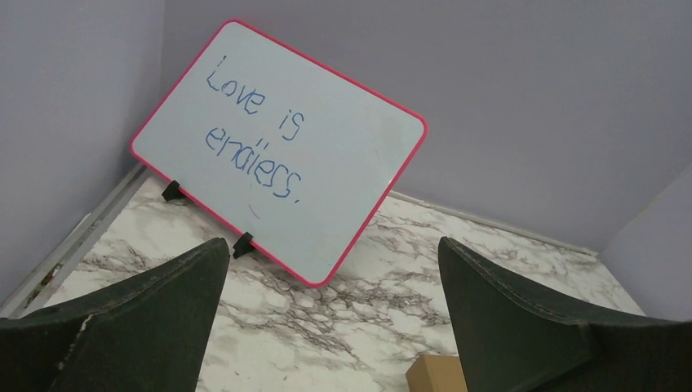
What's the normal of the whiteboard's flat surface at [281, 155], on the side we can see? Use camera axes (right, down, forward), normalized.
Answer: [-0.16, -0.24, -0.96]
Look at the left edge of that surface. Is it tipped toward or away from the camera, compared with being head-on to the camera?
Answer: away
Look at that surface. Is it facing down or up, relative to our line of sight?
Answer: up
